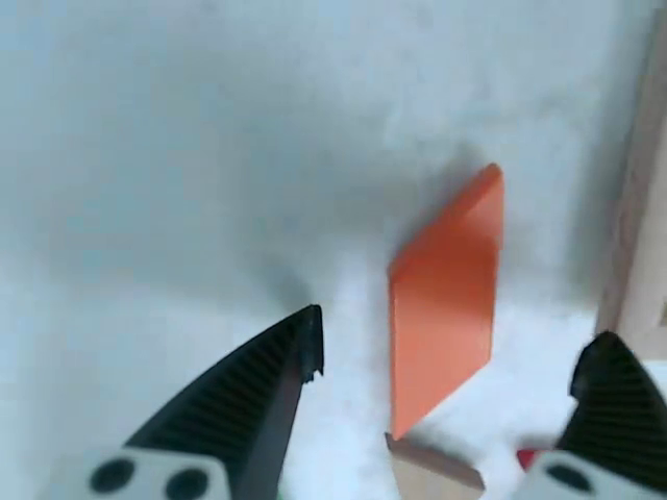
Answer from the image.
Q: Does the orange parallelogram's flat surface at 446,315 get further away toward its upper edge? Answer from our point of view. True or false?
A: false
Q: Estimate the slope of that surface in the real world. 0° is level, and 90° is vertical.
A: 3°
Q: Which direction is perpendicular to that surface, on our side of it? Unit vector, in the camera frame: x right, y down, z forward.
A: (0.06, 0.39, -0.92)
